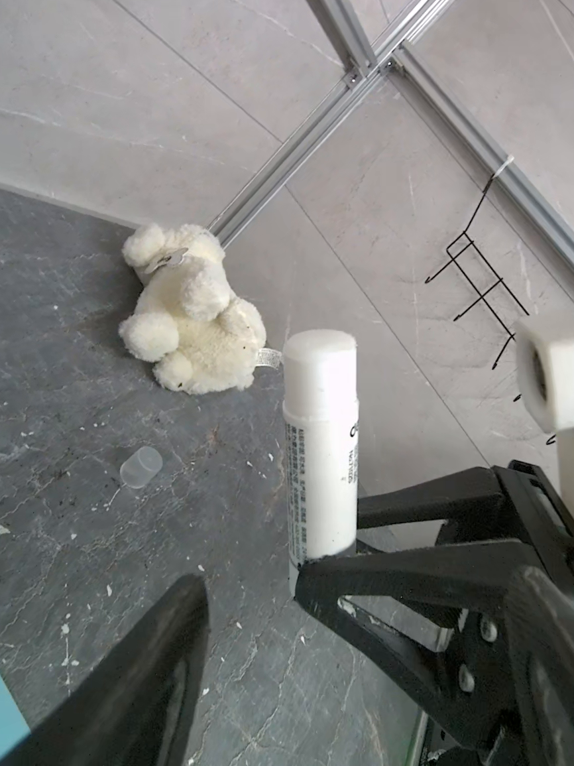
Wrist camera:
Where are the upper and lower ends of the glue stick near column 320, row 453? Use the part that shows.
column 318, row 329 and column 323, row 591
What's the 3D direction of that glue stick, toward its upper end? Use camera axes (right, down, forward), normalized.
x=-0.05, y=-0.93, z=-0.35
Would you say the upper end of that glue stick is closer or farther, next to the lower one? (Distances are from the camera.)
Closer
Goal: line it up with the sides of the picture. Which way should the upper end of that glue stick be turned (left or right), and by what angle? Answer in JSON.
{"turn": "right", "degrees": 1}
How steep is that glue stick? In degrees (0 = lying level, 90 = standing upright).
42°
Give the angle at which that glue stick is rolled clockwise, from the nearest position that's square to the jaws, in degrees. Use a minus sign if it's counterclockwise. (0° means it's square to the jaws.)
0
